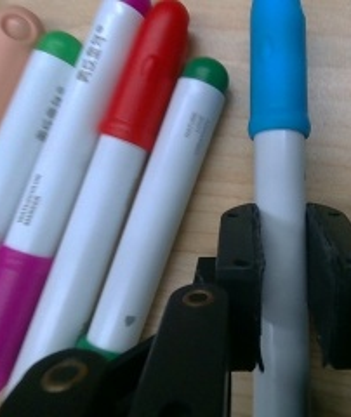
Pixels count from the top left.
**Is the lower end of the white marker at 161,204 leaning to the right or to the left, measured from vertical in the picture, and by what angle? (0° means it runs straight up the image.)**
21 degrees left

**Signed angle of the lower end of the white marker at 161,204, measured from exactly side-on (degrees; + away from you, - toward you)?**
1

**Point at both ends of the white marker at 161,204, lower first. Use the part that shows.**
105,354 and 216,61

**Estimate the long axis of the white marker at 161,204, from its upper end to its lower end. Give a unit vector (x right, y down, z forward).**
x=-0.35, y=0.94, z=0.01

